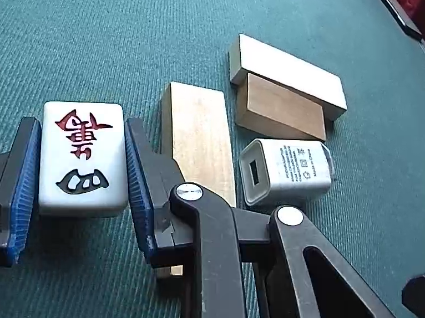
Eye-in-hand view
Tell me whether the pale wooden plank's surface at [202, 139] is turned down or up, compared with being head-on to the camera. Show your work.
Normal (right, down, forward): (0.48, -0.42, -0.77)
Result: Up
